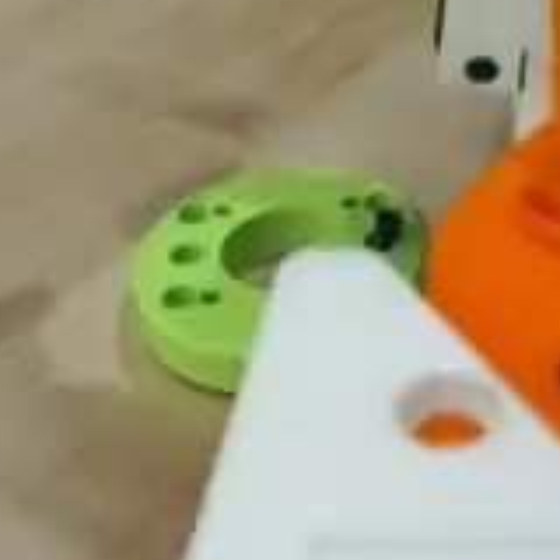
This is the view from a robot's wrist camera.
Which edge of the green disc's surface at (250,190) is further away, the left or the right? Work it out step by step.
Normal (right, down, forward): (-0.10, -0.74, -0.66)
Result: The left edge.
